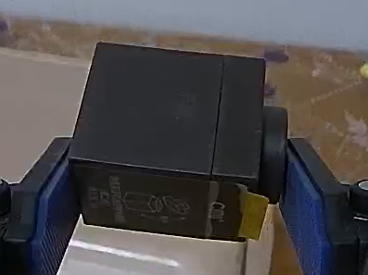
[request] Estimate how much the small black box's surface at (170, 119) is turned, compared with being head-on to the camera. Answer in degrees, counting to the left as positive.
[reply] -1
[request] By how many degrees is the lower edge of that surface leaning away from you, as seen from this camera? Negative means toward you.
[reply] -38
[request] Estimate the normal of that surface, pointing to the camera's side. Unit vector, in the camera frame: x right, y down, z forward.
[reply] [0.03, -0.60, -0.80]
